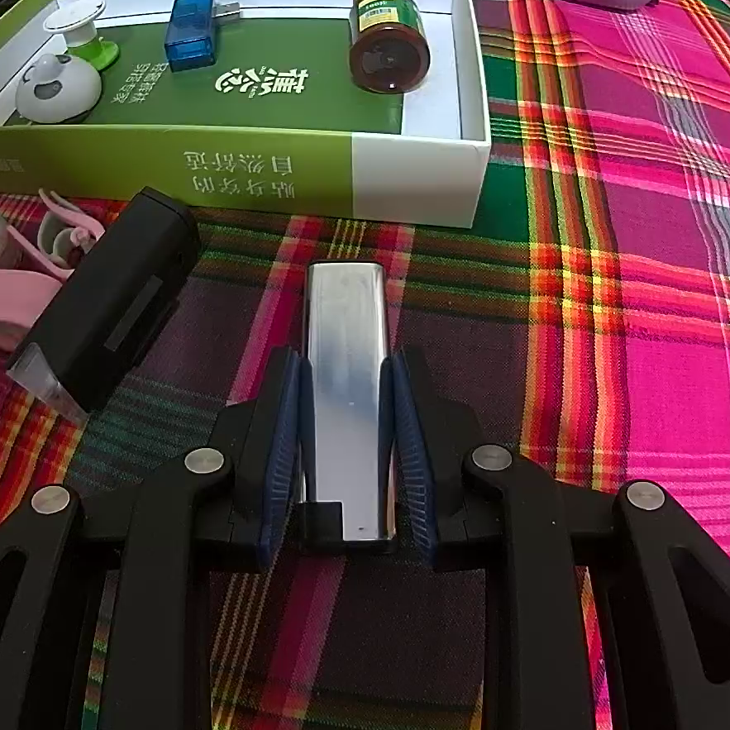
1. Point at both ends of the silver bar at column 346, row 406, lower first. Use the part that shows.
column 350, row 550 and column 341, row 261
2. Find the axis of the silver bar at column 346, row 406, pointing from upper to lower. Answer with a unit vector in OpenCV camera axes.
(0.05, 0.95, -0.32)
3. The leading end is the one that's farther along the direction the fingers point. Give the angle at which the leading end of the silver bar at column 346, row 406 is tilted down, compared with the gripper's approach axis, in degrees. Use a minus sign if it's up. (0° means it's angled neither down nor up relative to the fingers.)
-42
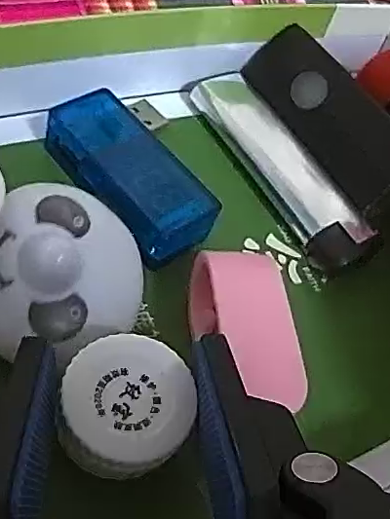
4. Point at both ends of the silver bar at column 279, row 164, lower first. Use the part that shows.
column 351, row 251 and column 204, row 79
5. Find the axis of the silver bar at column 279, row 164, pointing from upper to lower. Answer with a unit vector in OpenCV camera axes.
(0.55, 0.77, -0.33)
